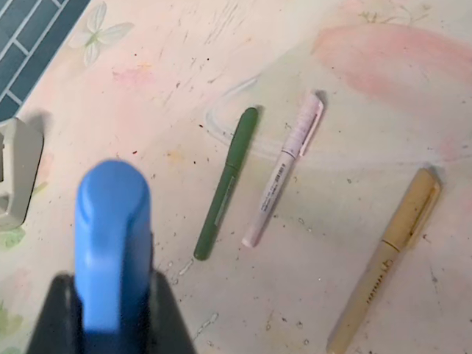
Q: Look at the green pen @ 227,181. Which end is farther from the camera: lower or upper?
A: Upper.
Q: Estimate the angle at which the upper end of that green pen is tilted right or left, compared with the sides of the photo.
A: Right by 19°.
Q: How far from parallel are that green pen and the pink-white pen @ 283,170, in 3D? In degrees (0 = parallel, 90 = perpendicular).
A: 10°.
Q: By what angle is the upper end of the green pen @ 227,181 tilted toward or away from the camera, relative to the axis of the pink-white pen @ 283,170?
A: Away by 6°.
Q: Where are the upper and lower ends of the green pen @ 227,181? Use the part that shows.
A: 253,107 and 200,260
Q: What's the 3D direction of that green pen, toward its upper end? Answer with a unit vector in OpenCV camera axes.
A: x=0.36, y=-0.89, z=0.29
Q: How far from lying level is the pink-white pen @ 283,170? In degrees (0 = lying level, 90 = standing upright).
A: 1°.
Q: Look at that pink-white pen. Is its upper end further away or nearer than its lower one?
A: Further away.
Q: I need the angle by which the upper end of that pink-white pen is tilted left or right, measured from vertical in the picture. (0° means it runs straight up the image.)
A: Right by 25°.
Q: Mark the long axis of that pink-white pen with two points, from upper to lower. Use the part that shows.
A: 318,95 and 247,247
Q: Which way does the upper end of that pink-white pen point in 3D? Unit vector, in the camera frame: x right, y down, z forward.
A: x=0.48, y=-0.85, z=0.19
